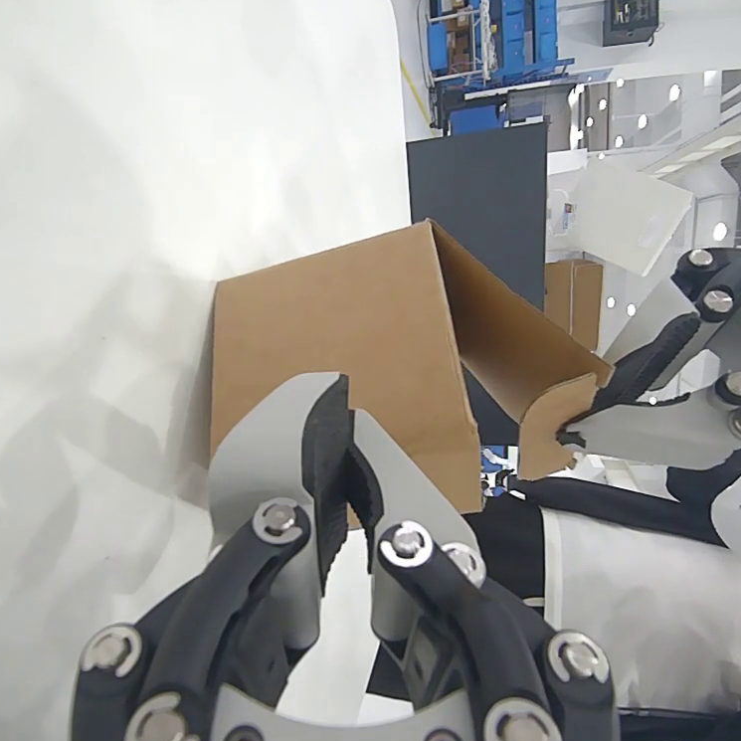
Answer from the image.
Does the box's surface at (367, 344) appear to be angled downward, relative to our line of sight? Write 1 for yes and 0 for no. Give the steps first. Normal (right, down, forward): x=-0.14, y=-0.45, z=-0.88
Result: 0
